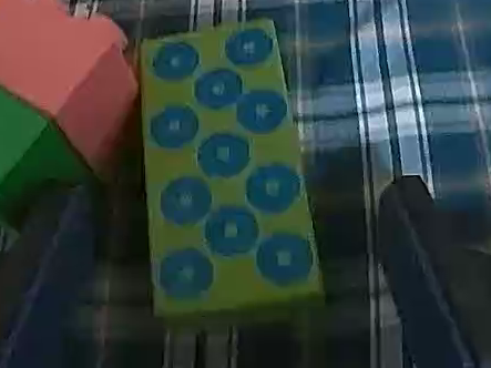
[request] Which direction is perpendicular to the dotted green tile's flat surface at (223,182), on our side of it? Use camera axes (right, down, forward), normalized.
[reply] x=-0.13, y=-0.41, z=-0.90
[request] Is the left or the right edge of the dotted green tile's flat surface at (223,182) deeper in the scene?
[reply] left
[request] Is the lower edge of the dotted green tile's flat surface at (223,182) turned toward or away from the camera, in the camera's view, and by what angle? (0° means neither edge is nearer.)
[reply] 25 deg toward
